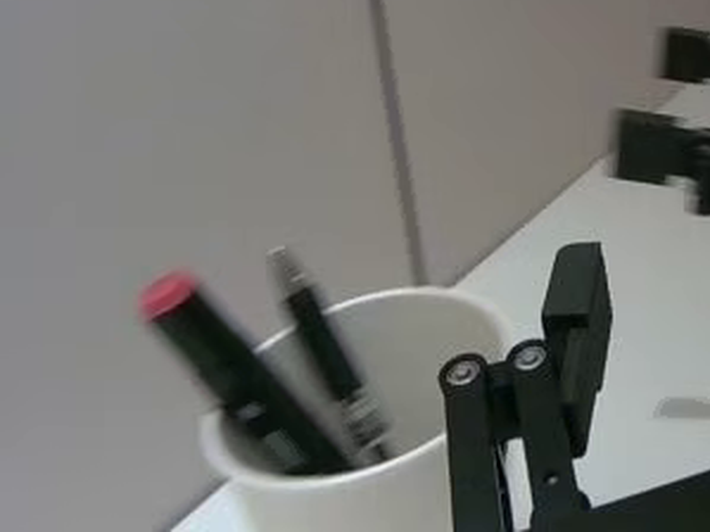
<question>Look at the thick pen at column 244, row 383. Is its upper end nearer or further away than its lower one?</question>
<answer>Nearer</answer>
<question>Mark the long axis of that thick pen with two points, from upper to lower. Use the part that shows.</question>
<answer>column 156, row 281 and column 332, row 486</answer>
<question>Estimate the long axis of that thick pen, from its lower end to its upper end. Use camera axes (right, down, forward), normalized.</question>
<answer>x=-0.51, y=-0.70, z=-0.49</answer>
